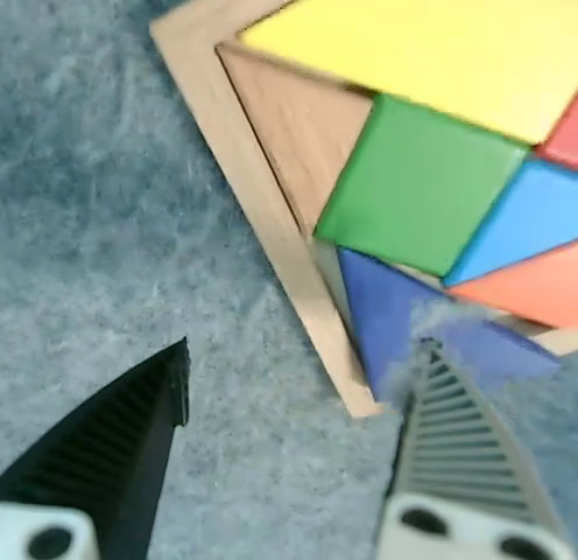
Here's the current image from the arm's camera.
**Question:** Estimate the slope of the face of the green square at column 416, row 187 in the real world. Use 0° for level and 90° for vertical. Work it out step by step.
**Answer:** Normal (right, down, forward): (0.07, 0.49, -0.87)
Up: (0.08, 0.51, -0.86)
Result: 1°.

